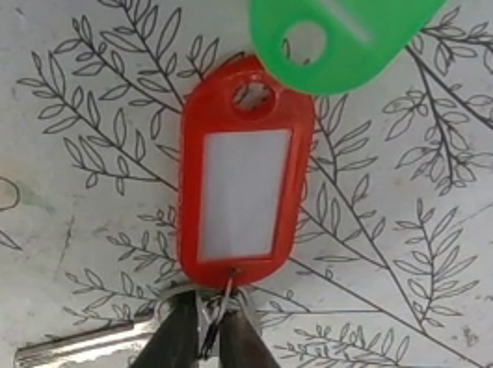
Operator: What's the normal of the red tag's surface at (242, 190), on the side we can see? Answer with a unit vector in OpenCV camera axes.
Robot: x=0.13, y=0.65, z=-0.75
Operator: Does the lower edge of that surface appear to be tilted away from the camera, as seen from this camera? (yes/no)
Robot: yes
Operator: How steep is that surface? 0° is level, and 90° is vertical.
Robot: 1 degree
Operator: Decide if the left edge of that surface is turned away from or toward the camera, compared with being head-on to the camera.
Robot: toward
